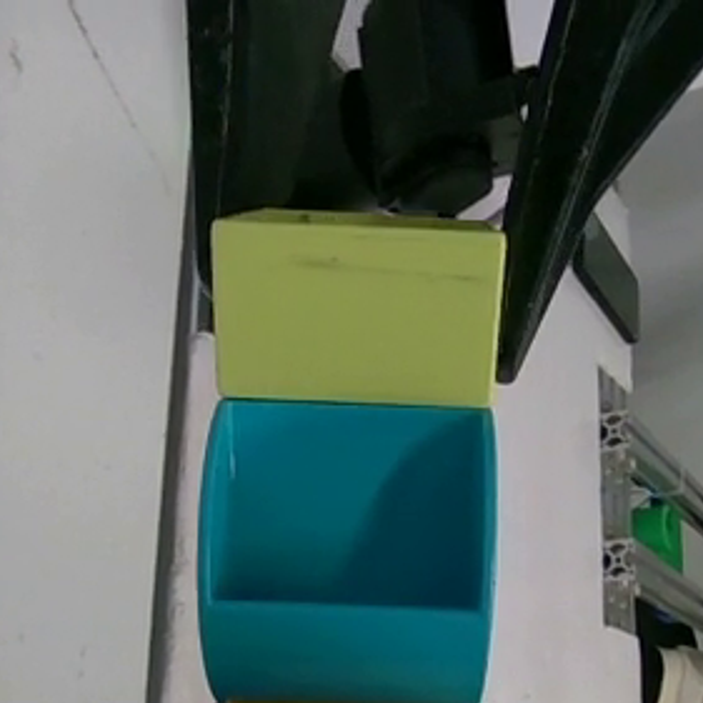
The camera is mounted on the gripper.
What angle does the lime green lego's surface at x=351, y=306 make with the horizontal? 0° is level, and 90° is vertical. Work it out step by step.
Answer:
Normal (right, down, forward): (-0.05, 0.18, -0.98)
Up: (0.82, -0.22, -0.53)
Result: 64°.
